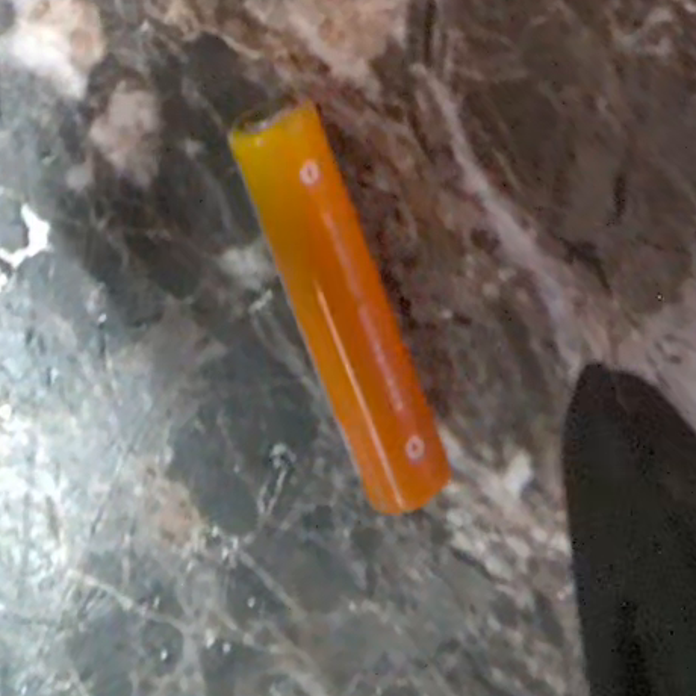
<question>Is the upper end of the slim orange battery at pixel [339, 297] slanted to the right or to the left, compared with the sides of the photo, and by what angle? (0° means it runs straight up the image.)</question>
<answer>22 deg left</answer>
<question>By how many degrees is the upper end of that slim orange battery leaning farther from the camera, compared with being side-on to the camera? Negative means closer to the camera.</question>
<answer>-25</answer>
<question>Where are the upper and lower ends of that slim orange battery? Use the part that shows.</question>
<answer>[265, 115] and [423, 504]</answer>
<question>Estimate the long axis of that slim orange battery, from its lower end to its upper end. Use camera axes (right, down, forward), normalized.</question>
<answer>[-0.37, -0.81, -0.44]</answer>
